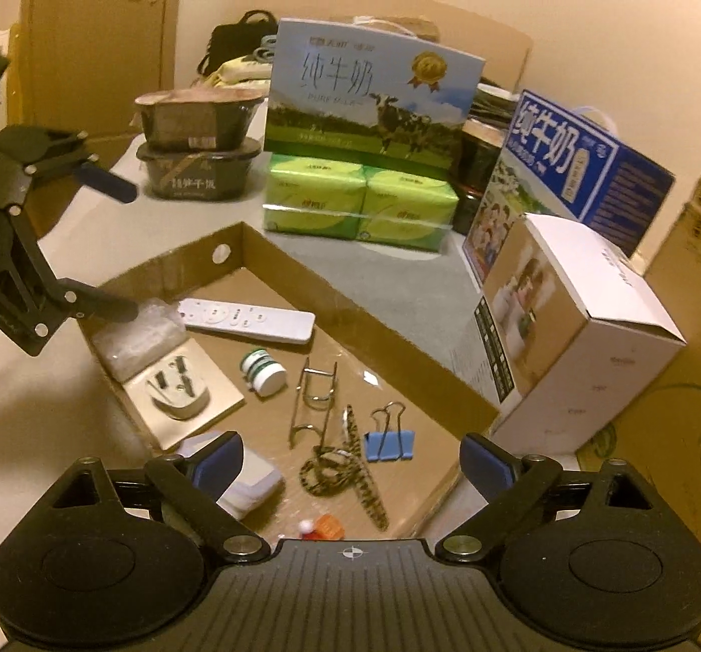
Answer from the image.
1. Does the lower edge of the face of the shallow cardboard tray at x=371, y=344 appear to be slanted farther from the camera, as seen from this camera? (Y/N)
Y
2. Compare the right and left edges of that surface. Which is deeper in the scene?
the left edge
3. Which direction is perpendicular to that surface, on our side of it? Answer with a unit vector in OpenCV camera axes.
[-0.66, 0.45, -0.61]
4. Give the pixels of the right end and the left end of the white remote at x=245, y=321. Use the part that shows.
x=313, y=331 and x=177, y=310
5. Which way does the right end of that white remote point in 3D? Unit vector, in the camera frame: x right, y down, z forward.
[0.99, 0.16, -0.02]
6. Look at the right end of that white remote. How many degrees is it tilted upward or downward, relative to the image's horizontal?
9° downward
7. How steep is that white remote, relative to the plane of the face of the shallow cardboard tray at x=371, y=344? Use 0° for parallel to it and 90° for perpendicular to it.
35°
